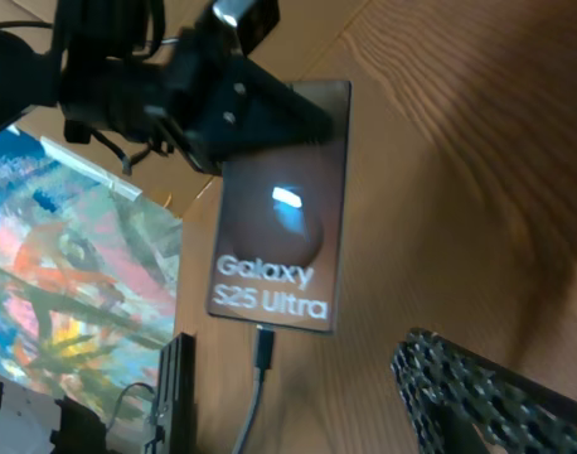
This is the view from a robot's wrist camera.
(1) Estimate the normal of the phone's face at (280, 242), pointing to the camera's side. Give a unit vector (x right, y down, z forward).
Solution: (-0.10, -0.27, -0.96)
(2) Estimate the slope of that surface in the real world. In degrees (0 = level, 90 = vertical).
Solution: 47°.
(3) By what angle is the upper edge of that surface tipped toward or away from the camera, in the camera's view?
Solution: 14° away.
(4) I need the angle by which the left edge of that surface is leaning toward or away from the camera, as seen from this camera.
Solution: 7° away.
